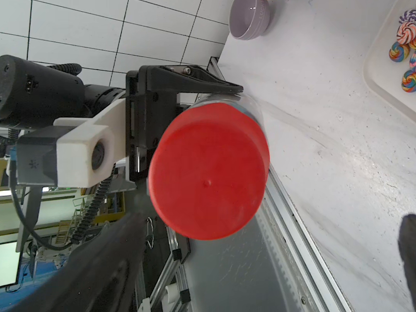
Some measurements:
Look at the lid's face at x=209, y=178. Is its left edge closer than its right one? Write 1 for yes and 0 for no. 0
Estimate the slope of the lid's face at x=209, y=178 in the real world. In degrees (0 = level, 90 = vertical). 57 degrees
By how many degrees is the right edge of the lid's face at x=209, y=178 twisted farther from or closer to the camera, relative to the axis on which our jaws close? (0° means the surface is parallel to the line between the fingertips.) farther from the camera by 5 degrees
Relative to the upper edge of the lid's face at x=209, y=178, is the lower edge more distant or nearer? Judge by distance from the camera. more distant
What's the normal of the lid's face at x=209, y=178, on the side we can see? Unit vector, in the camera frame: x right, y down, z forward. [-0.14, 0.29, -0.95]
